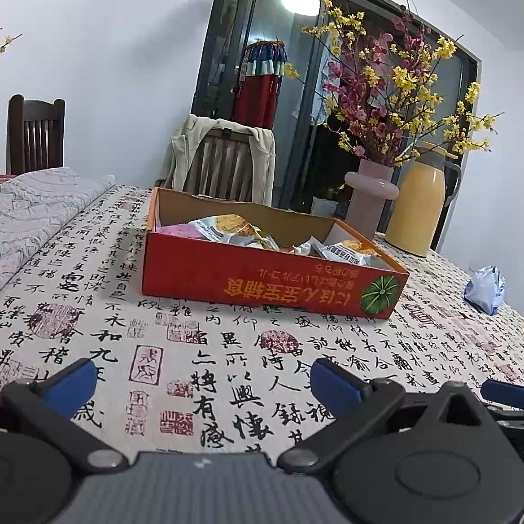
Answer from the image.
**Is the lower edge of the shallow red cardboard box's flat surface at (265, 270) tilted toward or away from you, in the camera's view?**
Away from me

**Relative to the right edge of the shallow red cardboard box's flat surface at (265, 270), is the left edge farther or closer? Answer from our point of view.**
Closer

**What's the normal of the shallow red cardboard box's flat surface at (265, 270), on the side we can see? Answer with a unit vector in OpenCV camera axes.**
[0.23, 0.45, -0.86]

